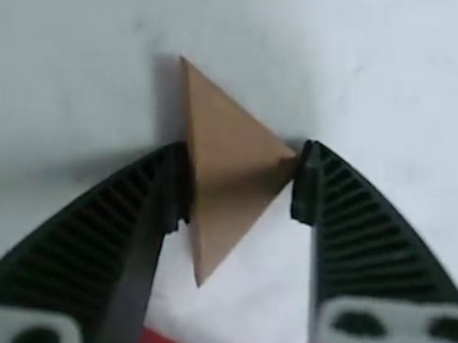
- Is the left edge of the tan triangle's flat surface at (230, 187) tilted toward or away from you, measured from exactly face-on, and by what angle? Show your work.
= Normal (right, down, forward): x=0.16, y=0.35, z=-0.92
Result: toward by 10°
